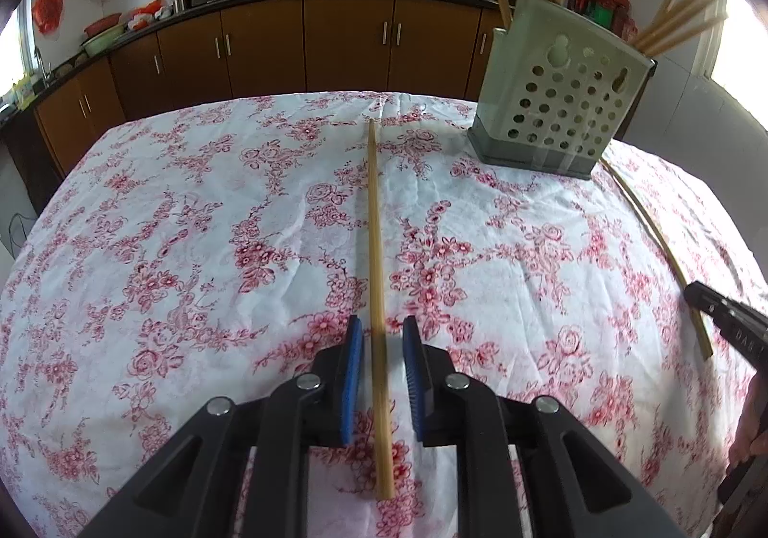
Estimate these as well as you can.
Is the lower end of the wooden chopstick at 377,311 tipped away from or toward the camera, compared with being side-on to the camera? Toward
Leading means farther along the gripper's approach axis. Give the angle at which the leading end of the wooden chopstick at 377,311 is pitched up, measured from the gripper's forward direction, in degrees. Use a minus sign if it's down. 37
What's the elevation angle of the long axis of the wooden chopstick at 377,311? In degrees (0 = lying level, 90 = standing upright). 0 degrees
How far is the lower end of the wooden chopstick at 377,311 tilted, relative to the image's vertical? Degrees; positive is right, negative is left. 2
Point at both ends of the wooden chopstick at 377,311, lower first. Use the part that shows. 386,499 and 370,119
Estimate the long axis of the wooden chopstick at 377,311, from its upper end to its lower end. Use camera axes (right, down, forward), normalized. (0.05, 0.82, -0.57)
